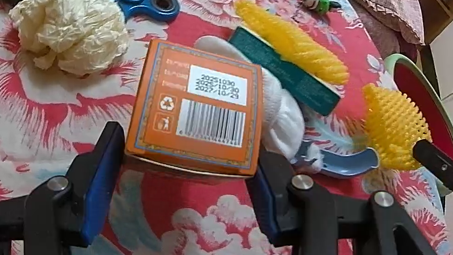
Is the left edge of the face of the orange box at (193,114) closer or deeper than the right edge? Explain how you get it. Normal (right, down, forward): x=0.32, y=-0.24, z=-0.92
Result: Closer
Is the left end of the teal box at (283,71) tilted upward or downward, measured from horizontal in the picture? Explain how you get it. Ends: left (233,33); right (332,110)
Result: Up
